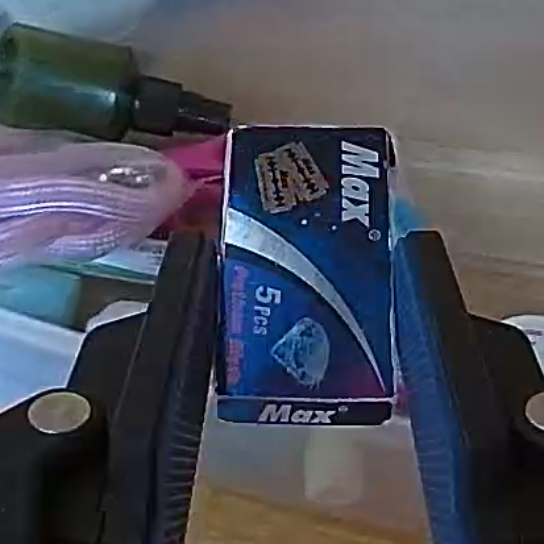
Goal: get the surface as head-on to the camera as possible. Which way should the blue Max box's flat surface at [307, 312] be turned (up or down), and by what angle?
Turn it down by 13°.
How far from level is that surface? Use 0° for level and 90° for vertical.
24°.
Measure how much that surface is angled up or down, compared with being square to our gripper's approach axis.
Up by 45°.
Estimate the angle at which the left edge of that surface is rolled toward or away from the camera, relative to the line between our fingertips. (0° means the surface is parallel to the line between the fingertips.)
Toward by 2°.
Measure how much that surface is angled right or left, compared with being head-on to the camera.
Right by 3°.
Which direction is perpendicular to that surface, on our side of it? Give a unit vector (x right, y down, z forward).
(0.00, -0.27, -0.96)
